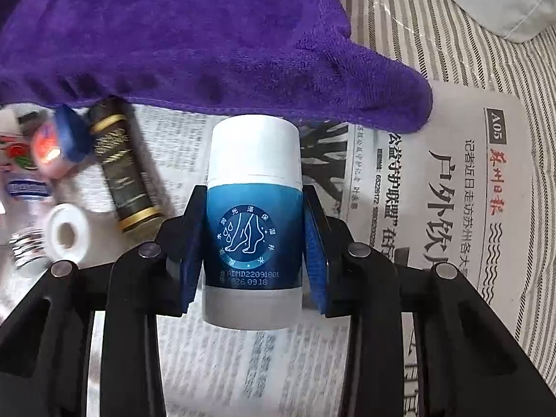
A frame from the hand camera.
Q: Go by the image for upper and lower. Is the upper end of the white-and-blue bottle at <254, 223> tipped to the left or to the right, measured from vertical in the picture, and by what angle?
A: 0 deg
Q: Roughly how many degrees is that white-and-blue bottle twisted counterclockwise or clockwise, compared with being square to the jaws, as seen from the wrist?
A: 0 deg
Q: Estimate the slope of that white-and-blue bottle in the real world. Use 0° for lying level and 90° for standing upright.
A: 1 deg
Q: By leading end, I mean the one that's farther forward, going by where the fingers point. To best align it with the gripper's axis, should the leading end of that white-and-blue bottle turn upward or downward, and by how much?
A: turn it downward by 50 deg
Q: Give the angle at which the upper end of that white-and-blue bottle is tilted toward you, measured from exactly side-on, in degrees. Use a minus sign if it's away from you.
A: -6
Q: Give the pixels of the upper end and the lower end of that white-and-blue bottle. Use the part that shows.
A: <254, 115> and <253, 329>
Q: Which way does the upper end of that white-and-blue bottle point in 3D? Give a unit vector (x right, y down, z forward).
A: [-0.02, -0.99, 0.13]
